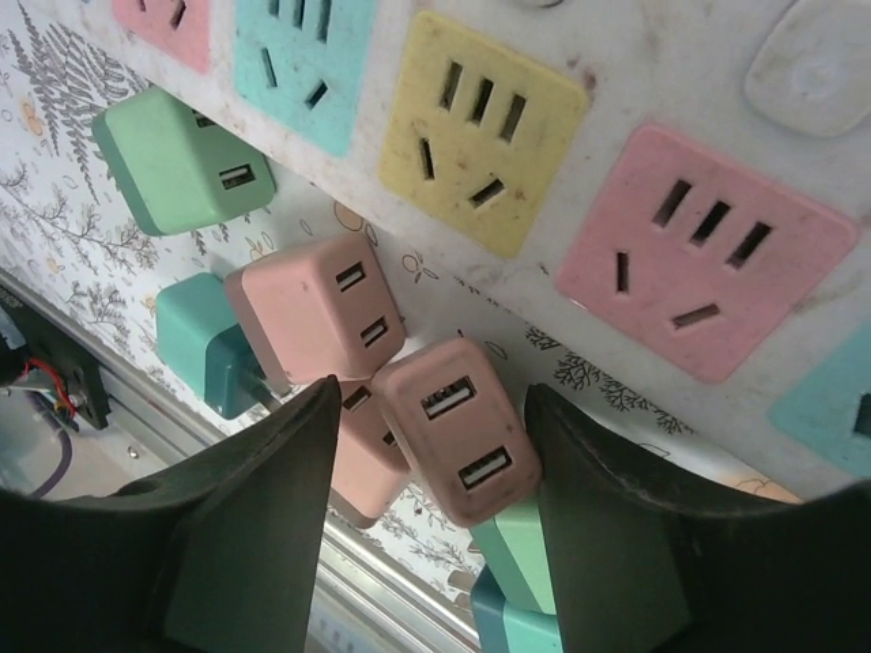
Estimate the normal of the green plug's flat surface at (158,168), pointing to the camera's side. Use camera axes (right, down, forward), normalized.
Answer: (-0.47, 0.47, -0.75)
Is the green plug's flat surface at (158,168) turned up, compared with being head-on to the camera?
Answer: nope
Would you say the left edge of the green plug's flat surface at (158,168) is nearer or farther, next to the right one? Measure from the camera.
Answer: farther
